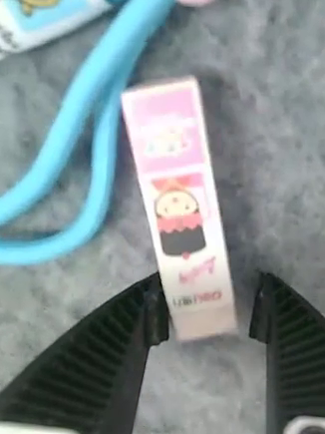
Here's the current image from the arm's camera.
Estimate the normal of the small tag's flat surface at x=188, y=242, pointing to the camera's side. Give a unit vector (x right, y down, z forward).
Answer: [-0.05, 0.42, -0.91]
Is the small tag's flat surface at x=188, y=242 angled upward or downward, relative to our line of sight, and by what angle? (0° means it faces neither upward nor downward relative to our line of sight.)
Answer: down by 28°
